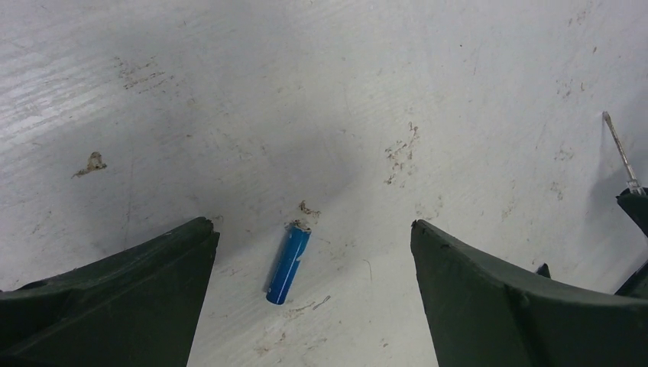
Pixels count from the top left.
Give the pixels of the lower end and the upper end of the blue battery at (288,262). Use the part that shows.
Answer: (273,303) and (303,223)
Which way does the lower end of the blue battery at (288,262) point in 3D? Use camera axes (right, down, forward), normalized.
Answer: (-0.35, 0.93, 0.06)
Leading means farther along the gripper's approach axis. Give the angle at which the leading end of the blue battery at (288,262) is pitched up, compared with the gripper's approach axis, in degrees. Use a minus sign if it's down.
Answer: 44
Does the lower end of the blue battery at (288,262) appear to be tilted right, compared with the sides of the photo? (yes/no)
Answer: No
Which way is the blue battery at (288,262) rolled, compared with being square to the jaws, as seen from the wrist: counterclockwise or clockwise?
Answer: Clockwise
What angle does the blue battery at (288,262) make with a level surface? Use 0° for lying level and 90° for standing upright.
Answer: 1°
